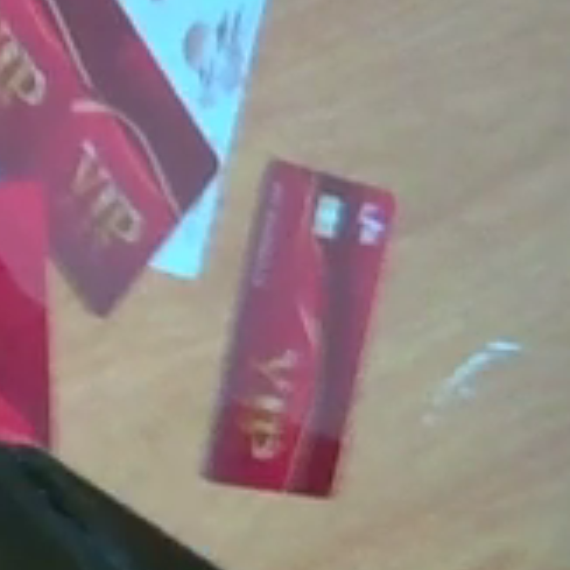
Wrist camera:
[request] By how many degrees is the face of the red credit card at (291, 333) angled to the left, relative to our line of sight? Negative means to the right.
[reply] -55
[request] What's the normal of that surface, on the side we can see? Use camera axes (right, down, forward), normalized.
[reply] [0.80, 0.18, -0.57]
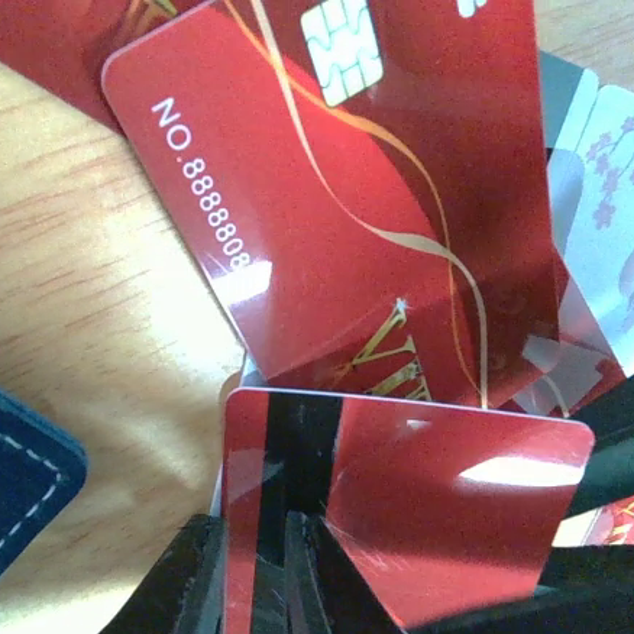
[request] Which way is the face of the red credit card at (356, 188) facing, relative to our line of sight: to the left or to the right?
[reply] To the right
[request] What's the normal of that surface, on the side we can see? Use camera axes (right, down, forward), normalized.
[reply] [0.46, 0.40, -0.79]
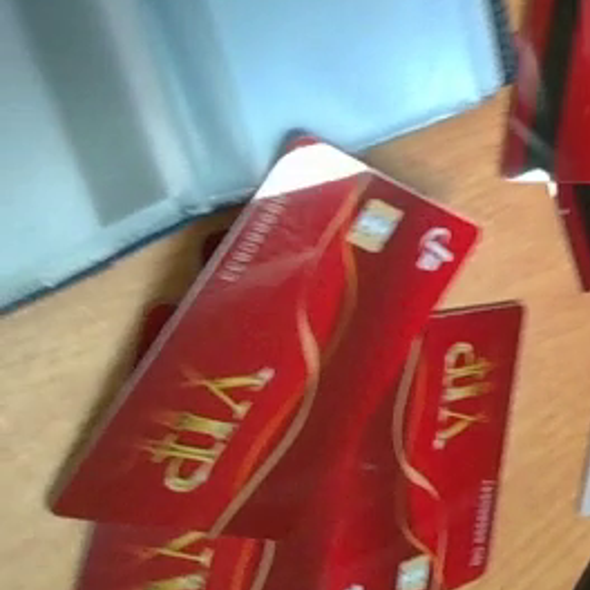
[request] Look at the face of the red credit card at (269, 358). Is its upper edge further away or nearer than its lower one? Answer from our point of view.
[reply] Nearer
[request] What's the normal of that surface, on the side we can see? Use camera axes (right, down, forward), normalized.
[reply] [0.39, 0.43, -0.82]
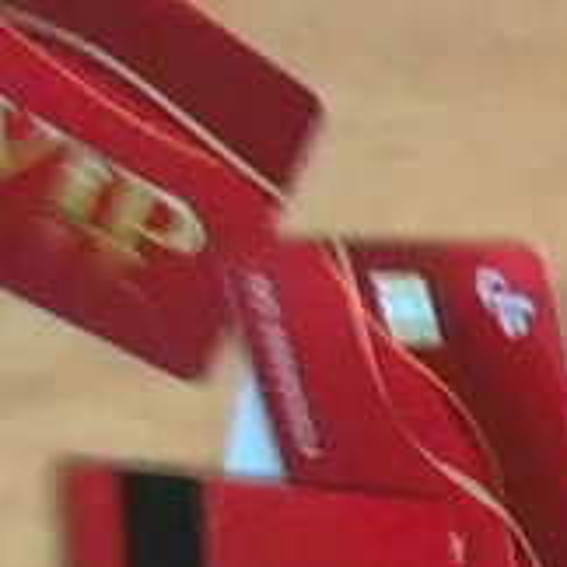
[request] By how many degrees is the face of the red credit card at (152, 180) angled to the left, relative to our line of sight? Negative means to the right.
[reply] -19
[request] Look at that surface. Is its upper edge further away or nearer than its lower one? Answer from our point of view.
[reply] Further away
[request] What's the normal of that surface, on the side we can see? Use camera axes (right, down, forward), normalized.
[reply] [0.35, -0.28, -0.89]
